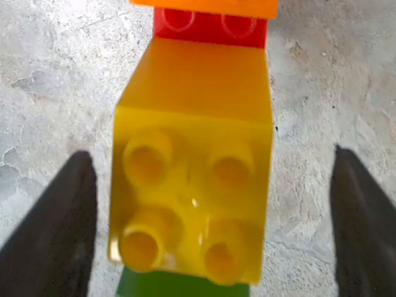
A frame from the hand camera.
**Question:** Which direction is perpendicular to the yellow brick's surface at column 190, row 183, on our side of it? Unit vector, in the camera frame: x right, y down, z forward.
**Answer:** x=-0.08, y=0.44, z=-0.89

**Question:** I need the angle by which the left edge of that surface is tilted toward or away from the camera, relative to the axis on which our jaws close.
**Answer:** away by 4 degrees

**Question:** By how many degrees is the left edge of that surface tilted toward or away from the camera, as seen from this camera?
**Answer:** away by 6 degrees

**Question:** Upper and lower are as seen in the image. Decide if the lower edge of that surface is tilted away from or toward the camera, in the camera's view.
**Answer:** away

